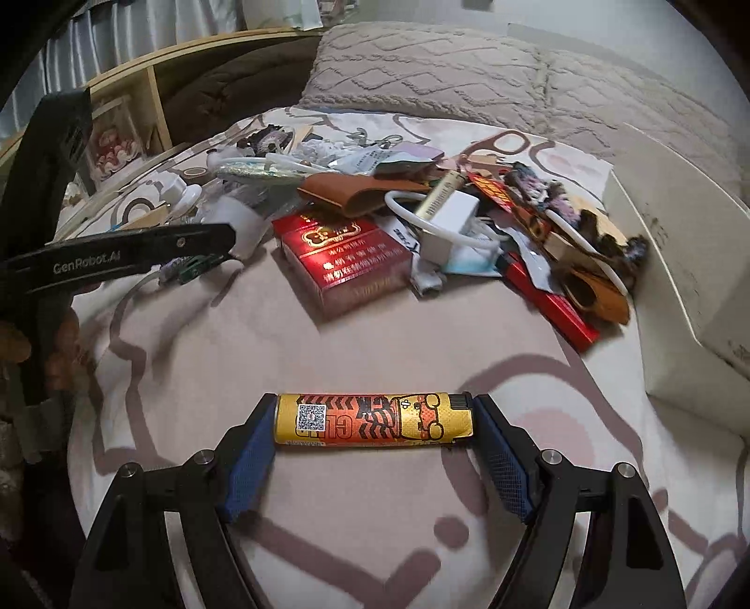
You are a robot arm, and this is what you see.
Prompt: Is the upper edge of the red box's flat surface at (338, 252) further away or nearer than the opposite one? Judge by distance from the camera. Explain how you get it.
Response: Normal (right, down, forward): [-0.02, -0.70, -0.71]
Result: Further away

